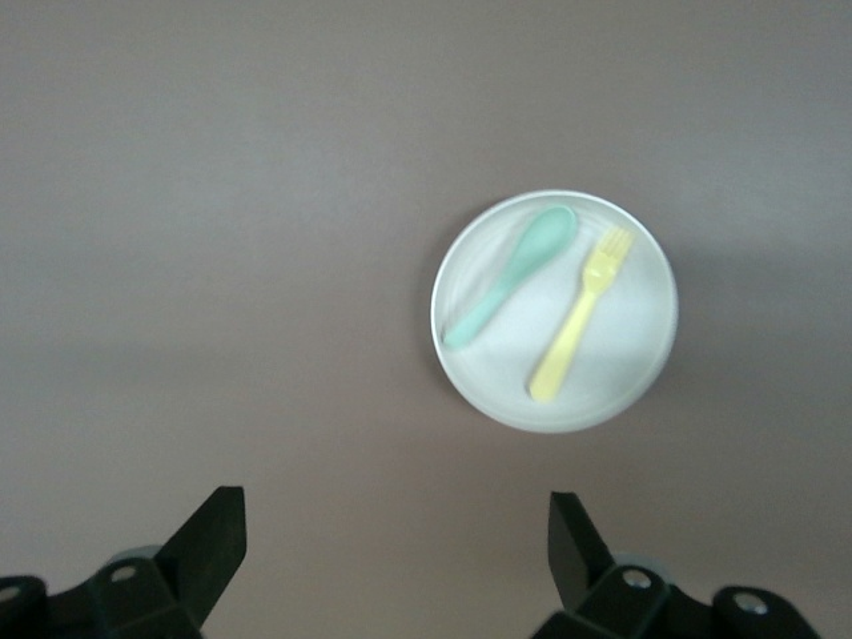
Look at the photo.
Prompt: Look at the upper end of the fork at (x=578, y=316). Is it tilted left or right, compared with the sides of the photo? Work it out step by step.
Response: Ends: upper (x=622, y=228); lower (x=537, y=400)
Result: right

